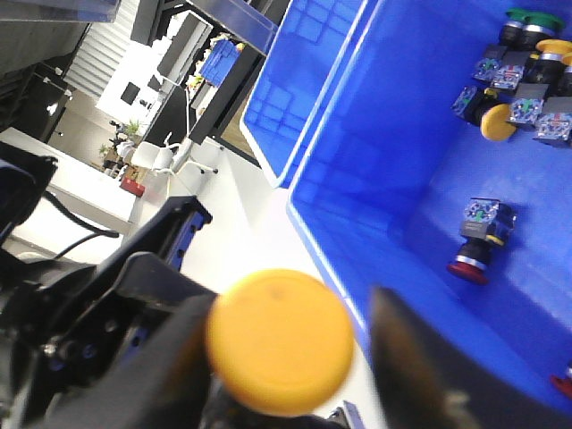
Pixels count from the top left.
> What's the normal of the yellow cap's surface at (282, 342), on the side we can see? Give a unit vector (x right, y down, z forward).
[0.07, -0.53, -0.84]
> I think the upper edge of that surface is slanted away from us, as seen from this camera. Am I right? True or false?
True.
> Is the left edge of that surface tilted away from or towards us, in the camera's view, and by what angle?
Towards by 4 deg.
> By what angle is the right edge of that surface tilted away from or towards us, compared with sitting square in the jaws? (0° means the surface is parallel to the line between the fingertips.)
Away by 5 deg.
